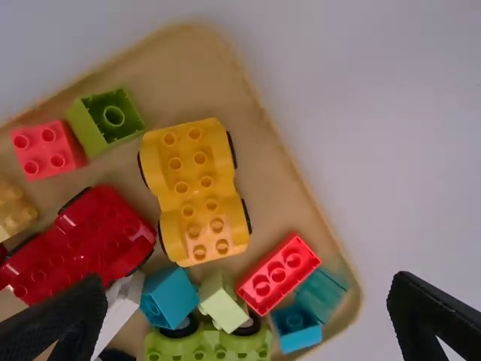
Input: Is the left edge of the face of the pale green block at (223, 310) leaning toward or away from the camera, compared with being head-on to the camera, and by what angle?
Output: 3 degrees toward the camera
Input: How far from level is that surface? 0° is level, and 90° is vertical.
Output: 2 degrees
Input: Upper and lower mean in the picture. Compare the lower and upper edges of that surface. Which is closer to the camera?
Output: the upper edge
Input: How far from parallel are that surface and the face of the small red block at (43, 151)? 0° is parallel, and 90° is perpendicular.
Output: 1 degree
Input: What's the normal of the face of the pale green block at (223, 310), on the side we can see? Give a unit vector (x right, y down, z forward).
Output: [0.09, 0.13, -0.99]
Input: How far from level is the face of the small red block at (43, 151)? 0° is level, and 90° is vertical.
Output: 2 degrees
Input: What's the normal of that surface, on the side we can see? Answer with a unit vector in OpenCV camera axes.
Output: [0.08, 0.16, -0.98]
